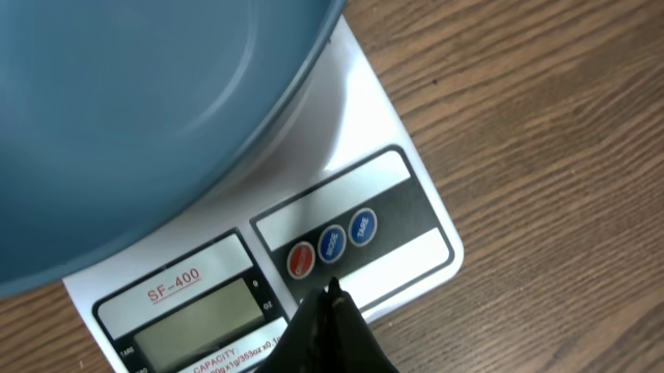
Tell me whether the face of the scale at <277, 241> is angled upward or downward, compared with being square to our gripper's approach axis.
Upward

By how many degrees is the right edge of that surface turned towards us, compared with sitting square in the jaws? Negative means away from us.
-2

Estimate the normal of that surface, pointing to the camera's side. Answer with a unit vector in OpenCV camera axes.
[0.04, 0.04, -1.00]

